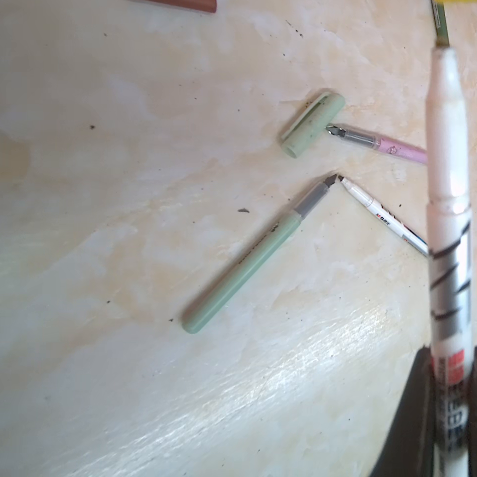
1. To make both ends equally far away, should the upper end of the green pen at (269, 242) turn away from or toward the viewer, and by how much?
Turn it 6 deg toward the viewer
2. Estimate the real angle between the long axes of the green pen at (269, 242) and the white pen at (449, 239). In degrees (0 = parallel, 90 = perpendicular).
55 deg
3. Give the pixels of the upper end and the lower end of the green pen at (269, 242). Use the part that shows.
(335, 174) and (185, 330)
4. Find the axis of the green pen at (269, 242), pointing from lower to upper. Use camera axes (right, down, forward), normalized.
[0.69, -0.73, 0.06]
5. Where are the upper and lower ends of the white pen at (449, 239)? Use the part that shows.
(445, 47) and (454, 476)
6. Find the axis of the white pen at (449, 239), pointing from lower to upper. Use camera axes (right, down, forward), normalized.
[-0.15, -0.95, -0.28]
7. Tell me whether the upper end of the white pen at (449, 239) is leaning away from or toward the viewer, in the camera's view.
Toward
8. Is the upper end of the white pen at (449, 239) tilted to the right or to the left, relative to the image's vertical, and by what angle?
1 deg left
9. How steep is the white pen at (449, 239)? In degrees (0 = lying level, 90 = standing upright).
11 deg
